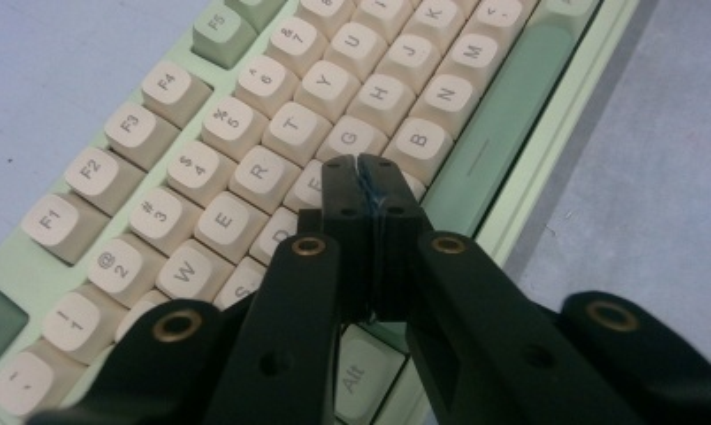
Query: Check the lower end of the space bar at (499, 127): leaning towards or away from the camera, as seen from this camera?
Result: towards the camera
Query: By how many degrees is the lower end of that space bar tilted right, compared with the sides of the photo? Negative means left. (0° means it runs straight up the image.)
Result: -29
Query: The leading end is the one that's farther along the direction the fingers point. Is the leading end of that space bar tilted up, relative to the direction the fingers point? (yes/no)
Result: yes
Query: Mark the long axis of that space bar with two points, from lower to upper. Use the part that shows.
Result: (442, 230) and (570, 0)
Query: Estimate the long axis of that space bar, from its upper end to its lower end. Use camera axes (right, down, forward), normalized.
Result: [-0.52, 0.82, -0.25]
